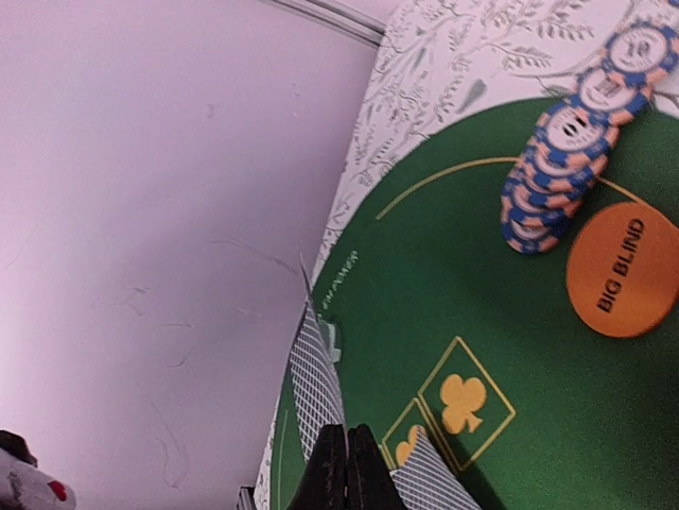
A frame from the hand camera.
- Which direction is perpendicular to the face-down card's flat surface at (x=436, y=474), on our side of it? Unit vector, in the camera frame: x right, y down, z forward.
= x=-0.92, y=-0.33, z=-0.20
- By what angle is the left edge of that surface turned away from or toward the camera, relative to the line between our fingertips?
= 66° away.
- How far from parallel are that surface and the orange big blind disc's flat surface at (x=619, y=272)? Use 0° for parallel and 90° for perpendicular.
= 11°.
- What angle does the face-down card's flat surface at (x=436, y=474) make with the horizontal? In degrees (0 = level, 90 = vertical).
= 10°.
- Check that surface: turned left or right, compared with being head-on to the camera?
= Left.
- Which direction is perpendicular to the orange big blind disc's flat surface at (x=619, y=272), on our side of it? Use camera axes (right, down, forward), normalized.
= x=-0.90, y=-0.25, z=-0.37
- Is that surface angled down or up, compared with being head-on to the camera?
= Up.
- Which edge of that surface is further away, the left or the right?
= Left.
